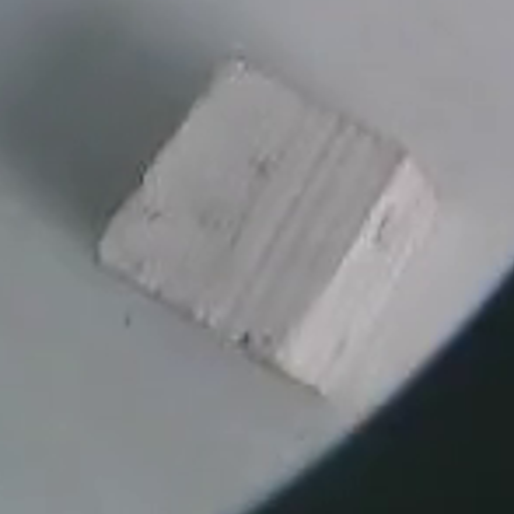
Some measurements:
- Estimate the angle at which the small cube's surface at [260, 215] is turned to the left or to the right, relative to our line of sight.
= Left by 16°
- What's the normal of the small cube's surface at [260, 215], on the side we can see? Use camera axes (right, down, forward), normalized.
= [-0.27, -0.18, -0.95]
